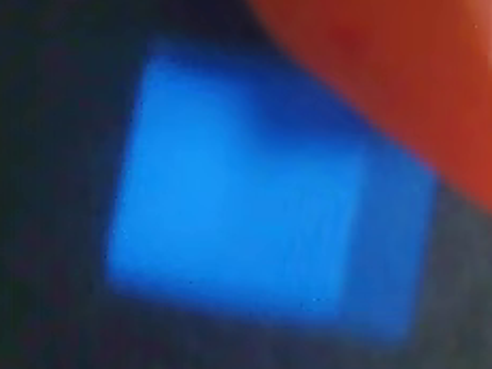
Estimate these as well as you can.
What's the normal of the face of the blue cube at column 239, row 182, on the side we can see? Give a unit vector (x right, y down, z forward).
[-0.38, -0.16, -0.91]
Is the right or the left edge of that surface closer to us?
Right.
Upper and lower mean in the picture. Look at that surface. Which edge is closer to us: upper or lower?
Lower.
